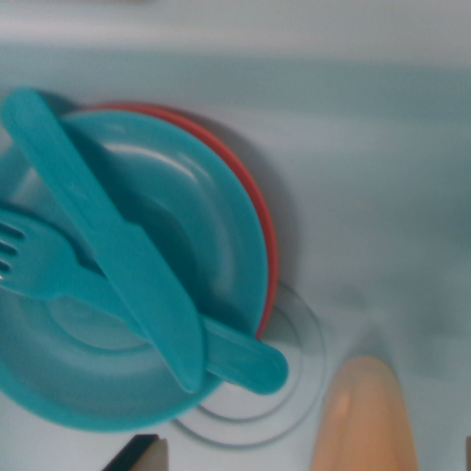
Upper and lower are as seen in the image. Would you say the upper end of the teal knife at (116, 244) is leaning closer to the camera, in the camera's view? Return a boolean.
False
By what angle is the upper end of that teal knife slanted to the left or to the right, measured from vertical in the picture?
35 deg left
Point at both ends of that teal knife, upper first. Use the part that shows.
(10, 93) and (210, 380)
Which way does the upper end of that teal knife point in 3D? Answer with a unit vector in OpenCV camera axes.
[-0.56, -0.82, 0.11]
